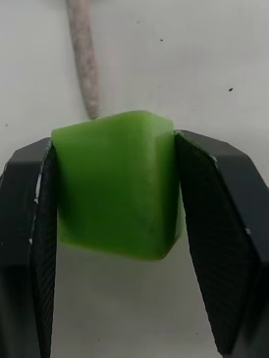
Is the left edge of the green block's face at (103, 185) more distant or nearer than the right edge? more distant
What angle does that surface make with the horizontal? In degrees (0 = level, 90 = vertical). 39°
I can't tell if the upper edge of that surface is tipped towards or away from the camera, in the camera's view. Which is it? towards the camera
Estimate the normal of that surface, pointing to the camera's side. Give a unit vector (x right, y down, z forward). x=-0.50, y=0.11, z=-0.86
